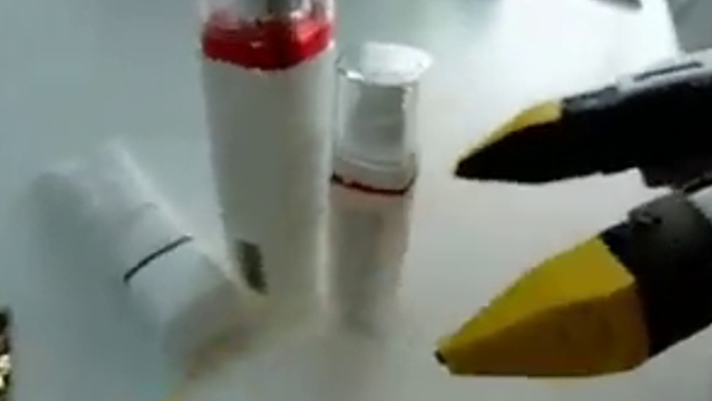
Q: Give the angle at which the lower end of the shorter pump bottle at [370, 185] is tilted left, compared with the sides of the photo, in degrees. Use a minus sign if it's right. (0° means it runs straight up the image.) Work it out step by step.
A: Ends: lower [361, 329]; upper [379, 42]
Result: 4
